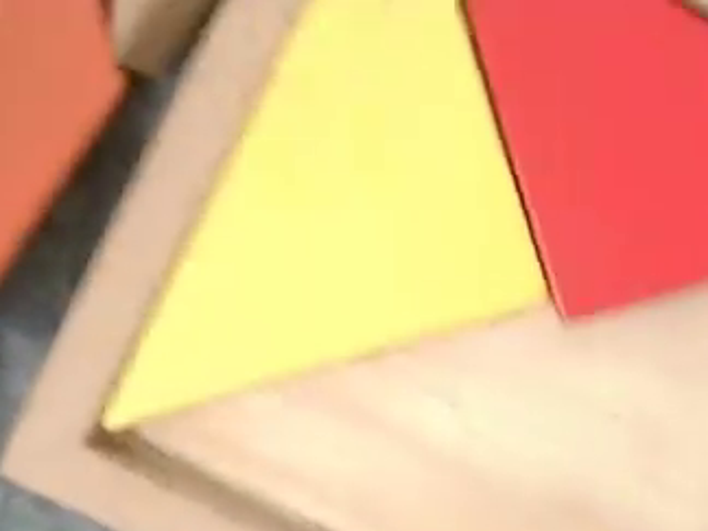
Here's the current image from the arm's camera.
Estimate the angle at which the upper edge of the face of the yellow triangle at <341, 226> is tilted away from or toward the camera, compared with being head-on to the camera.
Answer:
10 degrees away
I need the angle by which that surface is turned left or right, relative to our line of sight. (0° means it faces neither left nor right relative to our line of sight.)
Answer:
15 degrees left
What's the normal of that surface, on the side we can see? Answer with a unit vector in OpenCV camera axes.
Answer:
(-0.24, -0.14, -0.96)
